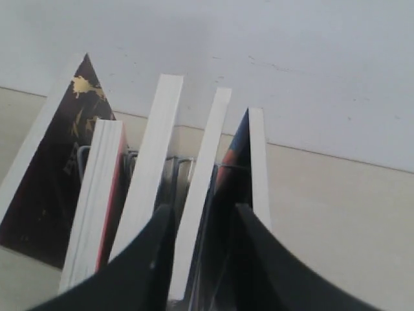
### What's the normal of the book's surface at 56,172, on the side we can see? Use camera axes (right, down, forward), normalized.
(0.99, 0.13, -0.10)

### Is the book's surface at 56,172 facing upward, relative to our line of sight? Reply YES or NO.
NO

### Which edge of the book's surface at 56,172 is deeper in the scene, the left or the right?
Right.

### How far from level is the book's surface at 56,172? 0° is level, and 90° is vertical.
86 deg.

